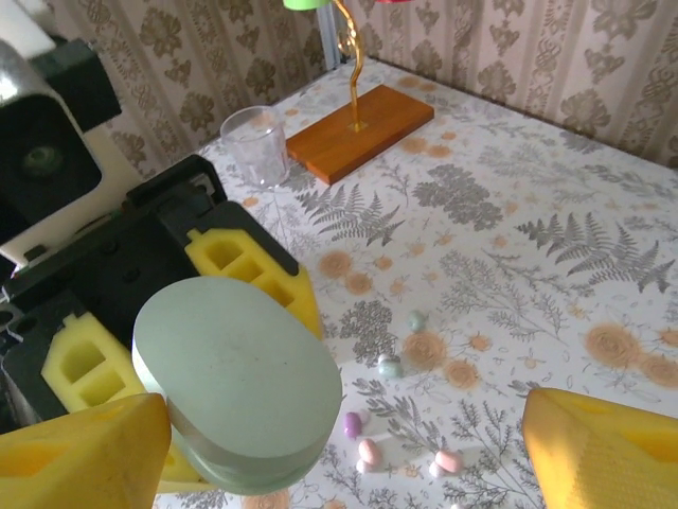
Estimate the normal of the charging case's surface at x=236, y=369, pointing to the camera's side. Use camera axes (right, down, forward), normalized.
x=0.22, y=-0.78, z=-0.59

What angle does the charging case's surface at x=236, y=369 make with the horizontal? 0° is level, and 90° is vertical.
25°

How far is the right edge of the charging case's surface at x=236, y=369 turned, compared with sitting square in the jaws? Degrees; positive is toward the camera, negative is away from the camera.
-14

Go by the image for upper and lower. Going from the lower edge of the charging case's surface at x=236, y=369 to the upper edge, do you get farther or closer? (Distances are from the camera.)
farther

